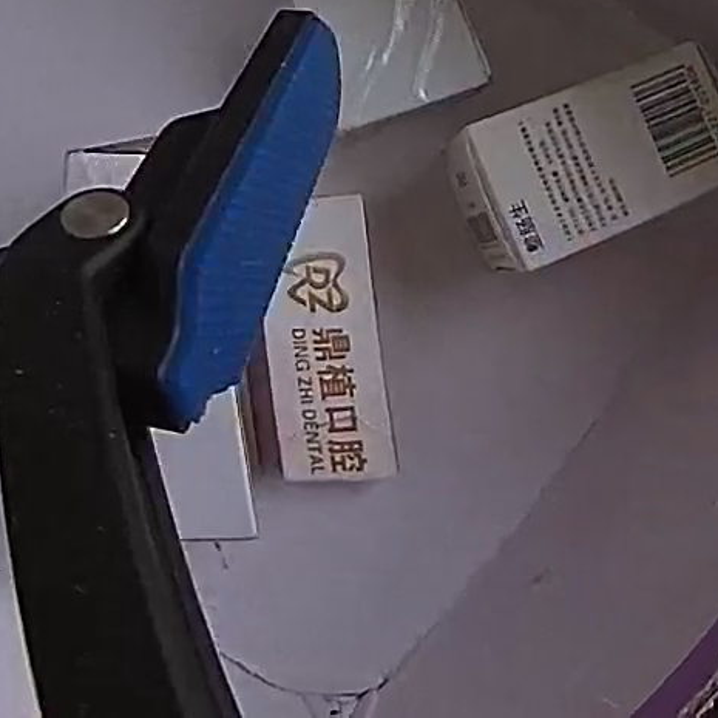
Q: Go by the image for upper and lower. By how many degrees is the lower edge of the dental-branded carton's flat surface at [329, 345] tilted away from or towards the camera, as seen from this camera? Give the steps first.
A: Normal (right, down, forward): [0.05, 0.10, -0.99]
Result: 5° away
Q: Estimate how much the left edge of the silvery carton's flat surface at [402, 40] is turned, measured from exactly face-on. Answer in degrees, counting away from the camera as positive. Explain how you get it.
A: Normal (right, down, forward): [0.02, 0.12, -0.99]
Result: -4
